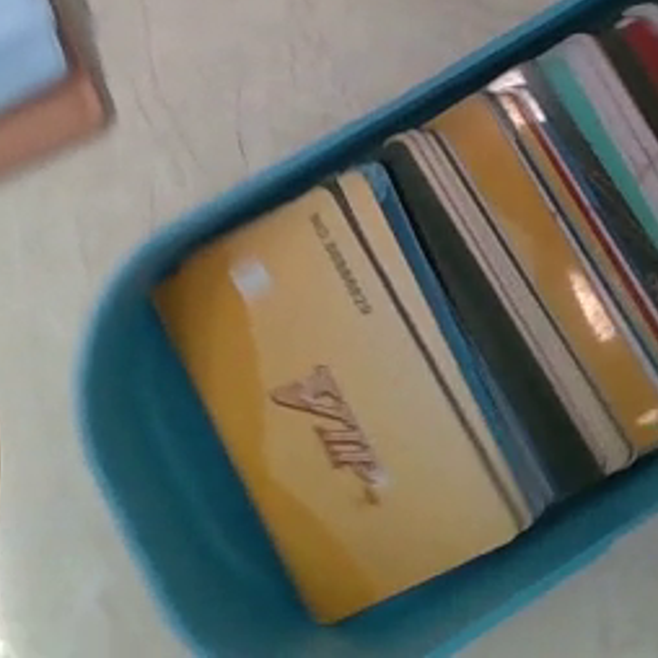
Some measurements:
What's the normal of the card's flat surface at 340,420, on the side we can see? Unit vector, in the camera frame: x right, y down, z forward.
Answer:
(-0.28, 0.23, -0.93)
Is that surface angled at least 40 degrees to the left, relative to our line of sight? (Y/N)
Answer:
N
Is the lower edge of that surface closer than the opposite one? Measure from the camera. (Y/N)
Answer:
N
